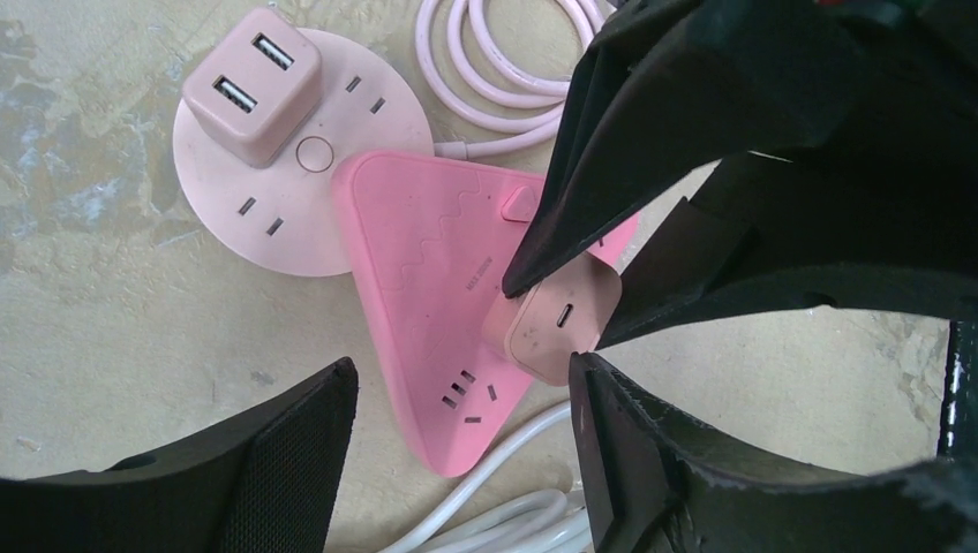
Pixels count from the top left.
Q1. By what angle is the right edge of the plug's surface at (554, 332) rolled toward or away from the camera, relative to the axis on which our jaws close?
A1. 10 degrees away

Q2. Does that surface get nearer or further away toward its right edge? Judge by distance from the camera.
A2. Further away

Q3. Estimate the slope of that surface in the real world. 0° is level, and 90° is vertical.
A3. 5 degrees

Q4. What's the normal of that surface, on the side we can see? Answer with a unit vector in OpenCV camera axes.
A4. (0.16, -0.03, -0.99)

